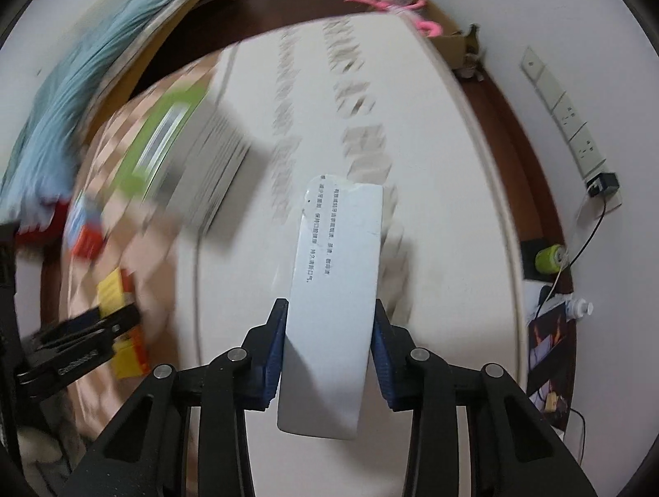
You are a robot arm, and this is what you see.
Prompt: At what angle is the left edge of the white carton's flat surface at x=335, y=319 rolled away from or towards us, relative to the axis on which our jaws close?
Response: 0 degrees

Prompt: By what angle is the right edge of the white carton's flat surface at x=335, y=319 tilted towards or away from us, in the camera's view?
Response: 2 degrees away from us

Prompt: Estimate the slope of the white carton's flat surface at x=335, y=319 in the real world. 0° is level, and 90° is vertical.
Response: 11 degrees

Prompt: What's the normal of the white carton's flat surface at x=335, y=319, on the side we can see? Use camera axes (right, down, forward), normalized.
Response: [0.01, -0.24, -0.97]

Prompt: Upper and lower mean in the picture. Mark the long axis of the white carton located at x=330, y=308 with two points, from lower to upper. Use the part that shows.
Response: x=315, y=437 and x=344, y=176

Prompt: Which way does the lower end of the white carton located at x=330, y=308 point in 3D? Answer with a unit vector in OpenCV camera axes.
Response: [-0.11, 0.97, -0.23]

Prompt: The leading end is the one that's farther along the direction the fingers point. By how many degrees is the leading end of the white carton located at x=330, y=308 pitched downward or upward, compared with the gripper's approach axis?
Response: 60 degrees upward

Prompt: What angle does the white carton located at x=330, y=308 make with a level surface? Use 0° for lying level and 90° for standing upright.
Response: 2 degrees

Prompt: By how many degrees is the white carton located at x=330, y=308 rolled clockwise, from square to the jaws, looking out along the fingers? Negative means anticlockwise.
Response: 7

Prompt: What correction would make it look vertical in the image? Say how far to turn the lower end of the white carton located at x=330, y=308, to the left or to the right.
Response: Turn it 6 degrees to the right

